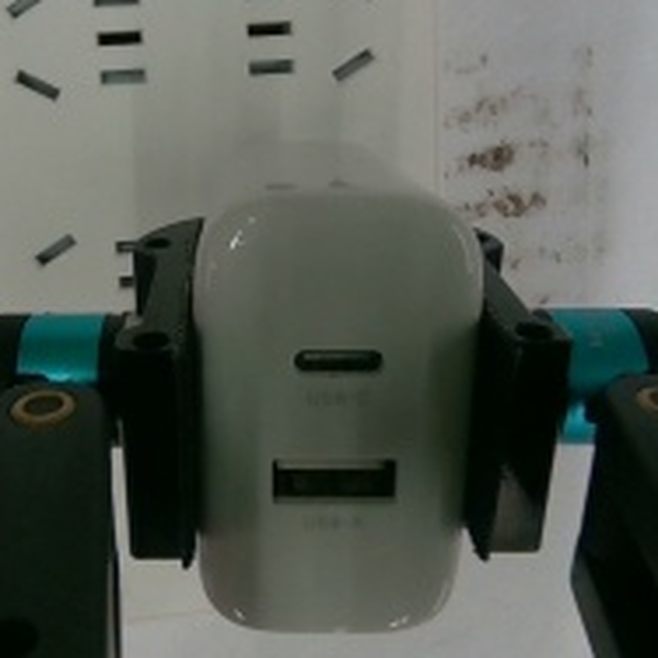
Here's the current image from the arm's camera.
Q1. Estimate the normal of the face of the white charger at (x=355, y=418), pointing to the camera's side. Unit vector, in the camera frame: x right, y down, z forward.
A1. [0.15, 0.33, -0.93]

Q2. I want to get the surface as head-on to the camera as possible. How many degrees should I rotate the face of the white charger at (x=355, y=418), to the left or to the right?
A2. Turn it 11° to the left.

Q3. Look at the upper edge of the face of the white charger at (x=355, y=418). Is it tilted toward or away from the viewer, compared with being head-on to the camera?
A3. Toward the viewer.

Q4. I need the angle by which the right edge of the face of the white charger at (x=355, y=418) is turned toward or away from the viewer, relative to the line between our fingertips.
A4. 1° away from the viewer.

